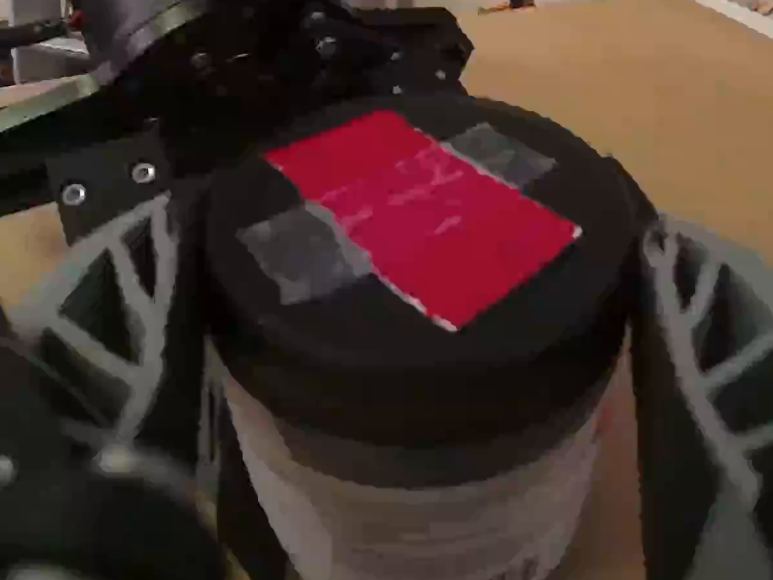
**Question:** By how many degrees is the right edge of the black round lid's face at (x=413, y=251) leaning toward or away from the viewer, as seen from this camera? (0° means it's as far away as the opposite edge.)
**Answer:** 1 deg toward the viewer

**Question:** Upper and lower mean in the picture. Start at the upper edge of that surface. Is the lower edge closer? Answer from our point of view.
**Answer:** Yep

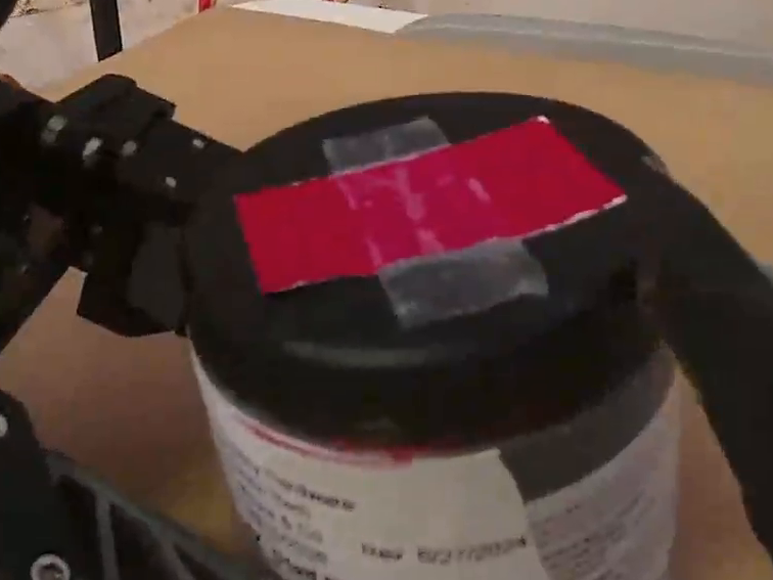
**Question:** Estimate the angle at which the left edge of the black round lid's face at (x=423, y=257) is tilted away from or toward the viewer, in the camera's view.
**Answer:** 9 deg away from the viewer

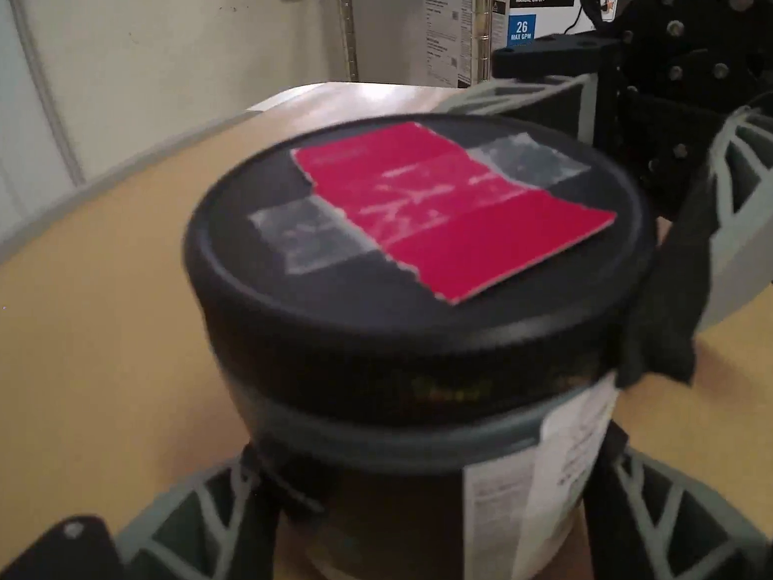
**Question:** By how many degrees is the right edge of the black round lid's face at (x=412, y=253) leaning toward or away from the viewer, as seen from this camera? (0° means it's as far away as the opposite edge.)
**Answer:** 2 deg toward the viewer

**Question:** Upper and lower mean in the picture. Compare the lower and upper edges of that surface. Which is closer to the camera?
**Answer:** The lower edge

